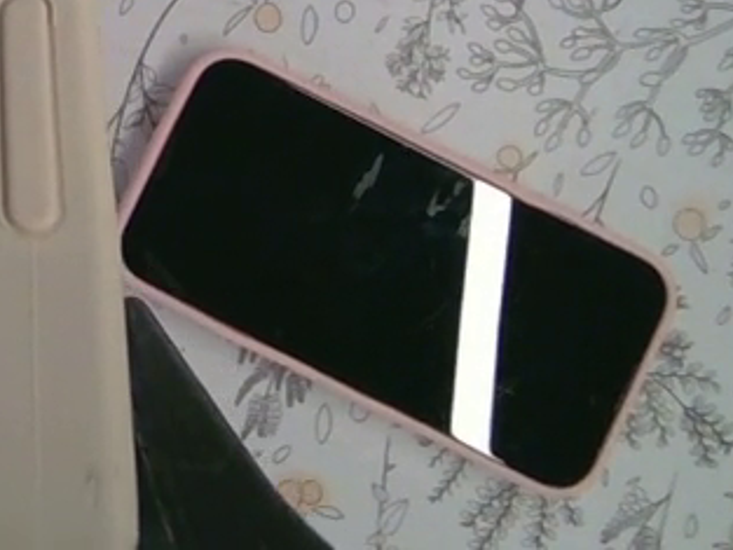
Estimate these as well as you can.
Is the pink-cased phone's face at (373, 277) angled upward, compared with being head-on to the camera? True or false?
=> False
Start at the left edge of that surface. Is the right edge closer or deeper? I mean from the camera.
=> Deeper
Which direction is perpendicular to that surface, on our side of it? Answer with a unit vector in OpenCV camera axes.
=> x=0.30, y=0.20, z=-0.93
